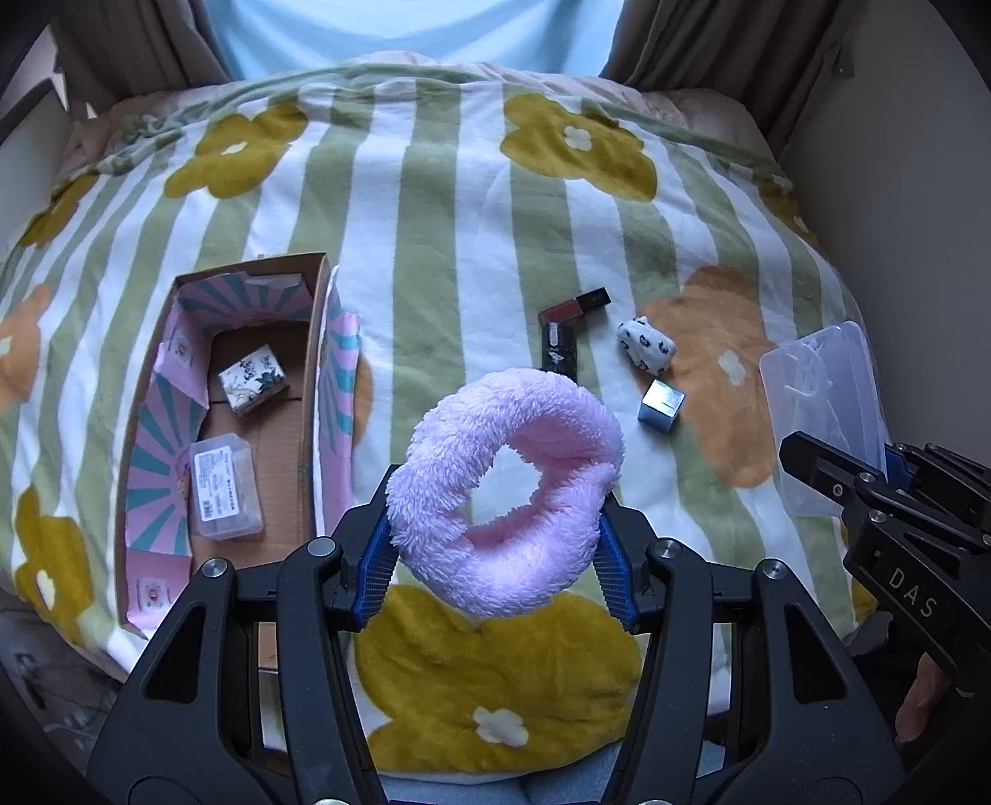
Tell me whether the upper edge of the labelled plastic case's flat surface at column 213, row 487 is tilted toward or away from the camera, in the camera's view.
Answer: Away from the camera.
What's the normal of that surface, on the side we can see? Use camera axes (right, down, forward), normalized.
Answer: [0.17, -0.42, -0.89]
